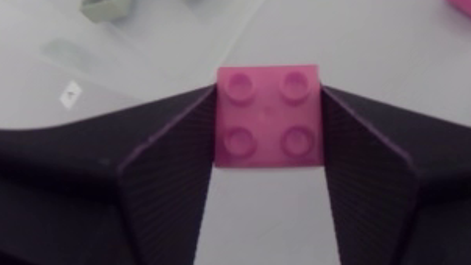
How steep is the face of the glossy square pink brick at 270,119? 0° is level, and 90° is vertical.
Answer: 17°.
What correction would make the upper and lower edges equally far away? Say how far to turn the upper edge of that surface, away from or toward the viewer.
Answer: Turn it toward the viewer by 3°.
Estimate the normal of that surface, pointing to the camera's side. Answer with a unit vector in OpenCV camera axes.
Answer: [-0.14, -0.01, -0.99]
